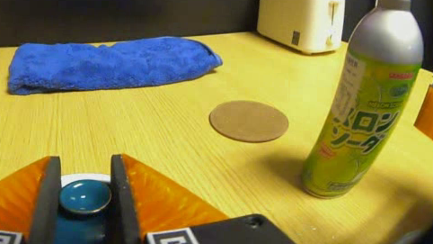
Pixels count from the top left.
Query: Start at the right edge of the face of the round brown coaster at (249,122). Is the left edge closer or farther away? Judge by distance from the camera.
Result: Closer
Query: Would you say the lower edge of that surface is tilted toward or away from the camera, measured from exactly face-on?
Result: Toward
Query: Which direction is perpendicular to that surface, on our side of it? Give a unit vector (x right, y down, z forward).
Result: x=0.10, y=-0.85, z=-0.51
